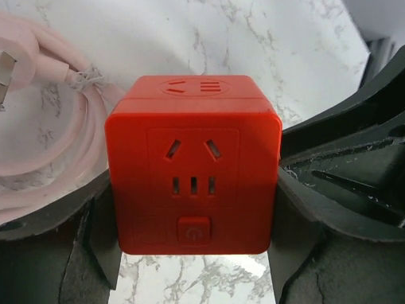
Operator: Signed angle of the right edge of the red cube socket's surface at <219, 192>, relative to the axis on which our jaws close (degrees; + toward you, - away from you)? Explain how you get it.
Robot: Normal (right, down, forward): (0.02, 0.39, -0.92)
Line between the fingertips: (1.00, -0.01, 0.01)
Result: 0
